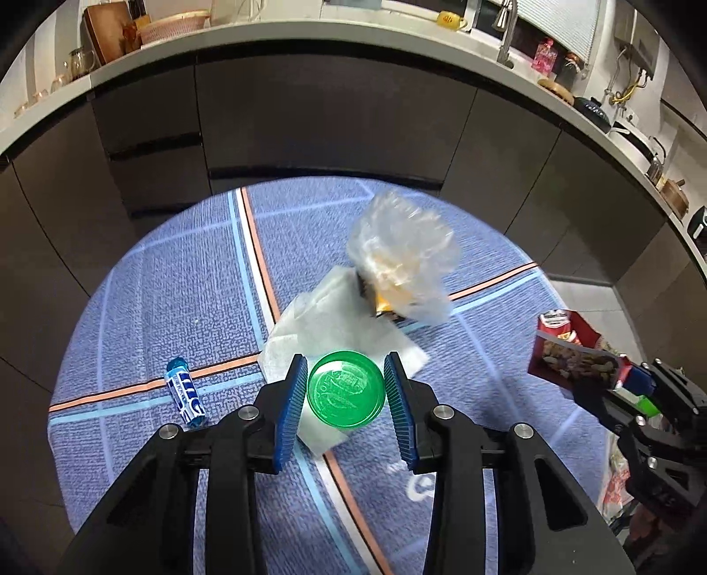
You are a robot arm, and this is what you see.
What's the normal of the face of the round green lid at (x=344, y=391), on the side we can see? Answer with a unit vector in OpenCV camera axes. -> x=0.00, y=-0.33, z=-0.94
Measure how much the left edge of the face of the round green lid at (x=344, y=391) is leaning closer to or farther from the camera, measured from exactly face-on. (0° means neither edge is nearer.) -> Farther from the camera by 2°.
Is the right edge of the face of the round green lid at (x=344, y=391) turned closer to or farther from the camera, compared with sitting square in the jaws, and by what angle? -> Closer to the camera by 2°.
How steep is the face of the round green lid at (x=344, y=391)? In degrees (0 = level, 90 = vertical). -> 20°.
